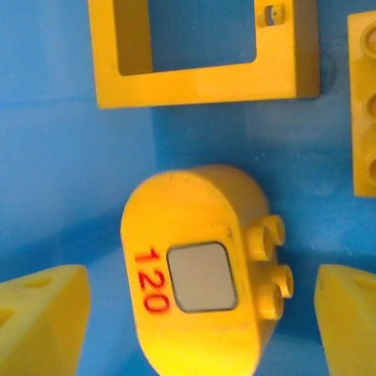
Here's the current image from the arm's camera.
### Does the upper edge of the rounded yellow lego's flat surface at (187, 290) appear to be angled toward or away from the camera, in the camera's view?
Toward the camera

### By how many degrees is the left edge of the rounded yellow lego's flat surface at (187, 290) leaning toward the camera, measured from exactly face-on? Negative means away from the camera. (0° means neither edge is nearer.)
-29

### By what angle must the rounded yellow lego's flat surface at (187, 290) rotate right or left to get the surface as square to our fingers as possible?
Turn it 26 degrees right

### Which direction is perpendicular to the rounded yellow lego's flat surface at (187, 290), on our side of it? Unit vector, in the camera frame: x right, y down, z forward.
(-0.44, 0.20, -0.87)

